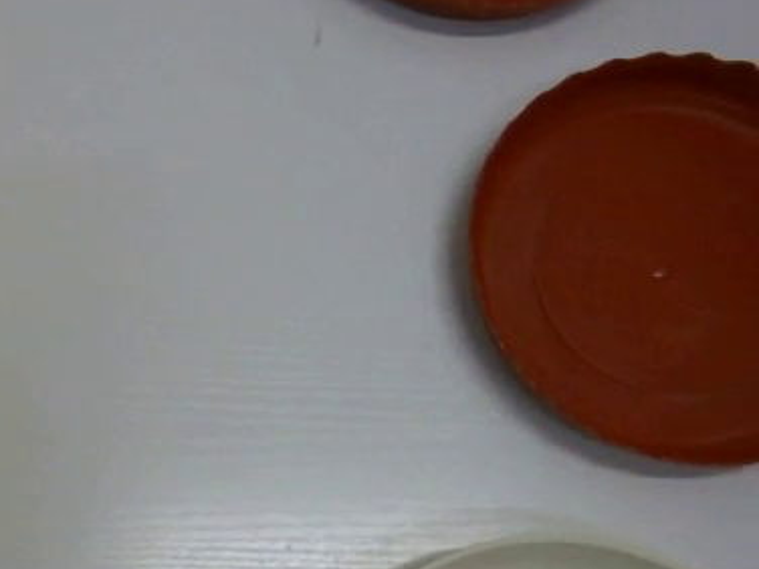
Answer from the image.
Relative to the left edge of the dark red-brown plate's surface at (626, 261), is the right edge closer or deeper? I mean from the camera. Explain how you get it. Normal (right, down, forward): [0.28, -0.39, -0.88]
Result: deeper
